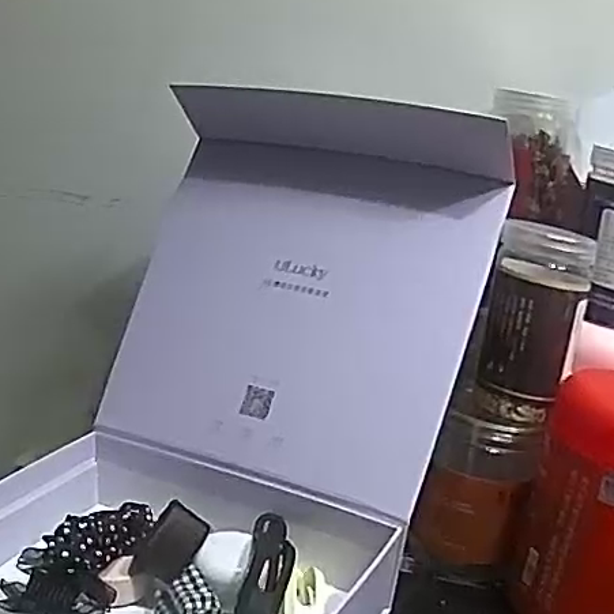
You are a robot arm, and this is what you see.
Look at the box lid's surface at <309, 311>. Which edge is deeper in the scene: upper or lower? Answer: the upper edge
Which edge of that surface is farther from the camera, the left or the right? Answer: the left edge
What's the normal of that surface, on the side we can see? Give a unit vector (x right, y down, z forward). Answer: [-0.32, -0.35, -0.88]
